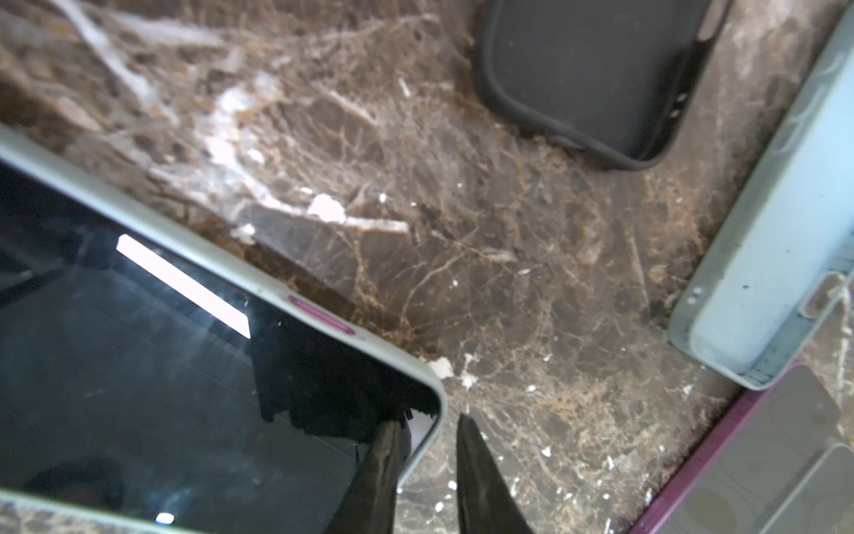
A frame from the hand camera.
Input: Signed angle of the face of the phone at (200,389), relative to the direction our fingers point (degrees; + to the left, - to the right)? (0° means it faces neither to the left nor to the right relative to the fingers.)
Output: -13
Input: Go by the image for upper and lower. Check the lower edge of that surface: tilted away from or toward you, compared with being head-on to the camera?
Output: away
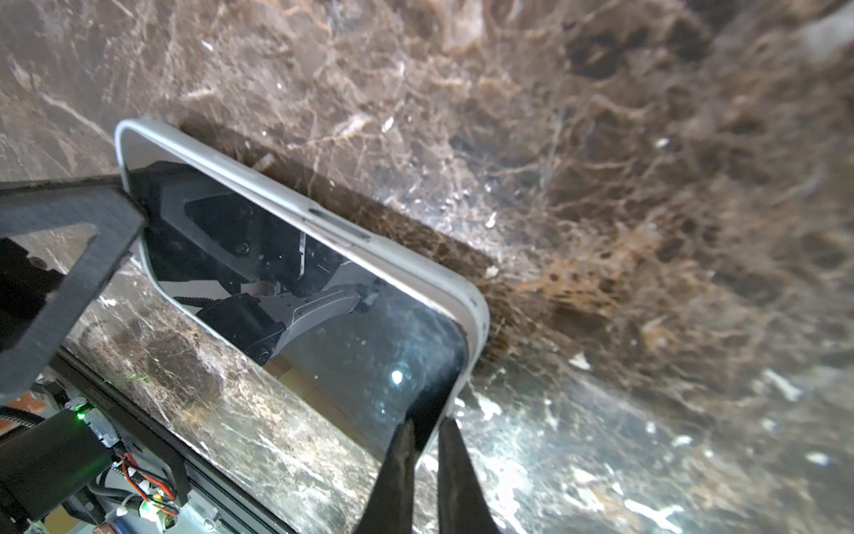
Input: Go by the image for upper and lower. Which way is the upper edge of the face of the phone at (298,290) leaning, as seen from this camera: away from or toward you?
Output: toward
